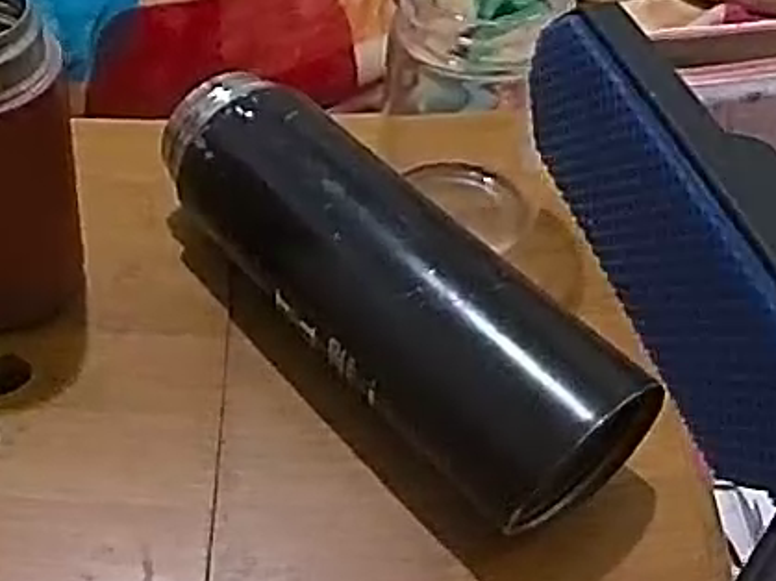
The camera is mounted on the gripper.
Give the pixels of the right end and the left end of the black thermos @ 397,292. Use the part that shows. 599,486 and 196,89
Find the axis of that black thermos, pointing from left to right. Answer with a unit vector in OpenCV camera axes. x=0.61, y=0.63, z=-0.49
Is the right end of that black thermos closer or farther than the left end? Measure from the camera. closer
